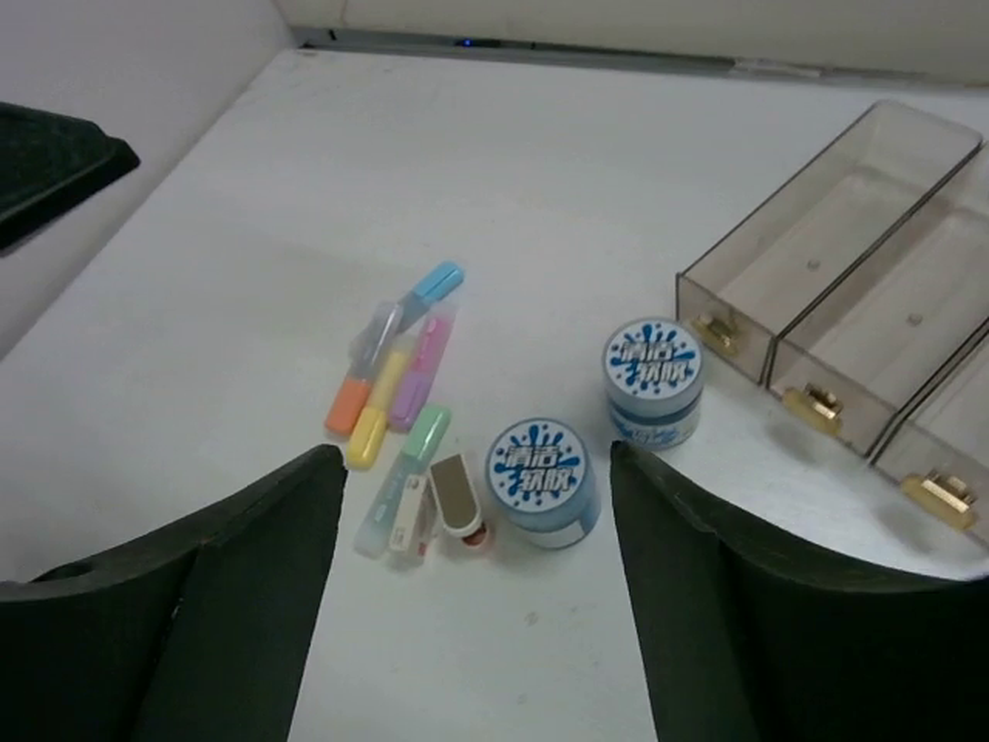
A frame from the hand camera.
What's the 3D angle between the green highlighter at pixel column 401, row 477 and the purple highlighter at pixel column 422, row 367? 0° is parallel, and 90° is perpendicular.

13 degrees

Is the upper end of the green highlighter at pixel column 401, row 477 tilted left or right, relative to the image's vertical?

right

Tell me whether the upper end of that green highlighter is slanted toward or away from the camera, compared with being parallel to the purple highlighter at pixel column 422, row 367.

toward the camera

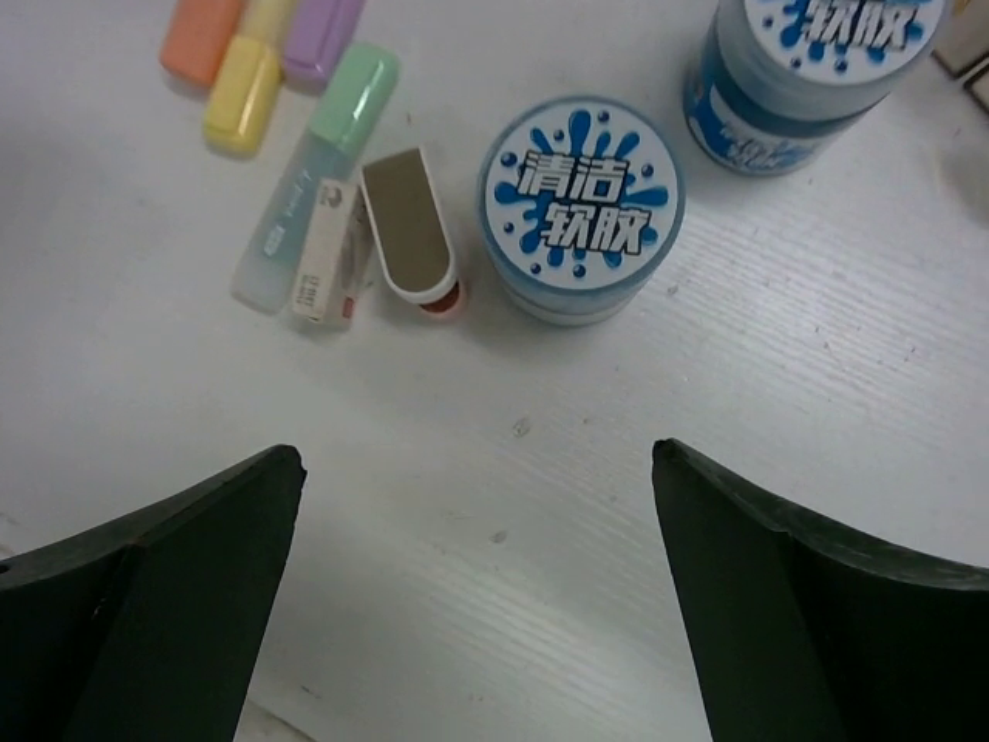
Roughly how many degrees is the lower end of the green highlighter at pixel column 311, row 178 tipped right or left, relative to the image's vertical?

29 degrees left

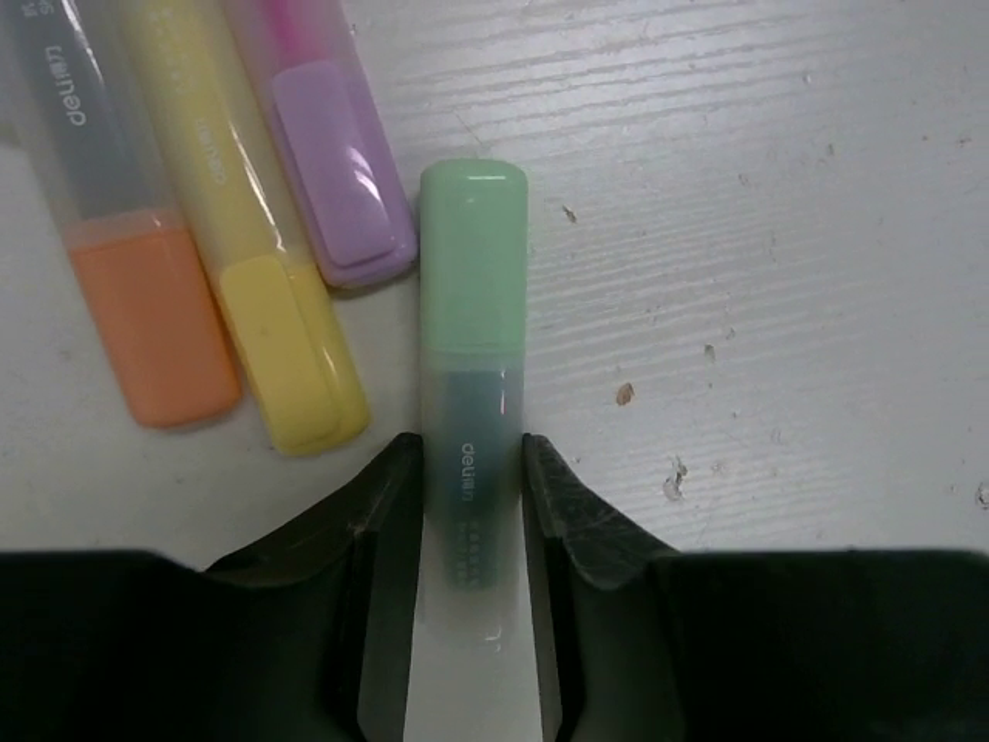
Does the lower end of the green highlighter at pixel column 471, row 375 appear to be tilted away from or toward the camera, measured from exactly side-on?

away from the camera

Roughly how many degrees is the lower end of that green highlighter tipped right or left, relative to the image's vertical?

0 degrees

